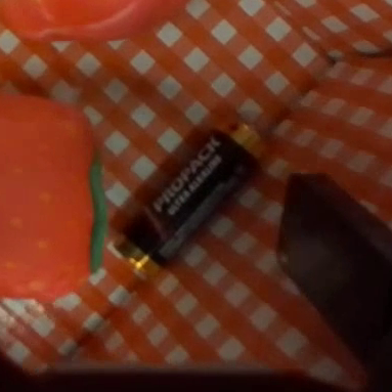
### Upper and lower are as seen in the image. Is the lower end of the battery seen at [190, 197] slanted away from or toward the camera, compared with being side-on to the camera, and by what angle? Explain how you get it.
Ends: lower [130, 264]; upper [253, 128]
Axis, upper to lower (right, down, forward): (-0.65, 0.75, -0.14)
Result: 8° toward the camera

